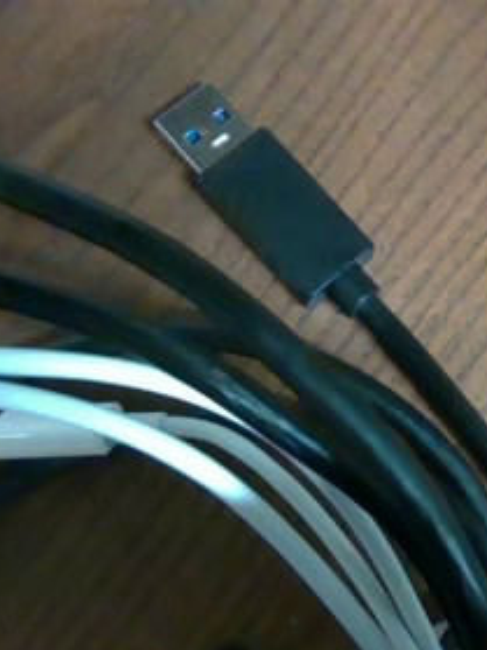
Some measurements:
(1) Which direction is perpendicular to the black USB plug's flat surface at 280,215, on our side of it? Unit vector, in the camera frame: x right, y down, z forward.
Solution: x=-0.15, y=-0.24, z=-0.96
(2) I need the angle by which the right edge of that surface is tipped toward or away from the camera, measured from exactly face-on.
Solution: 6° toward the camera
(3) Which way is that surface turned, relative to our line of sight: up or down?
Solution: up
